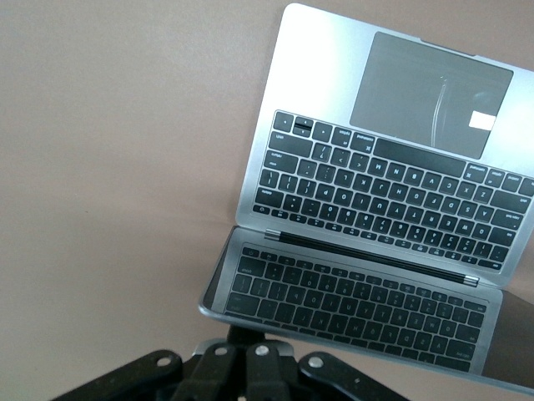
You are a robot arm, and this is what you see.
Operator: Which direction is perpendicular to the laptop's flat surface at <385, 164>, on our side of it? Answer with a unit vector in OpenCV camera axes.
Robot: (0.00, 0.22, -0.97)
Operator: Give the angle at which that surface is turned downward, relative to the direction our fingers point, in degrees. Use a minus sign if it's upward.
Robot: 9
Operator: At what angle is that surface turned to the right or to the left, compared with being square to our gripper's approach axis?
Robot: 0 deg
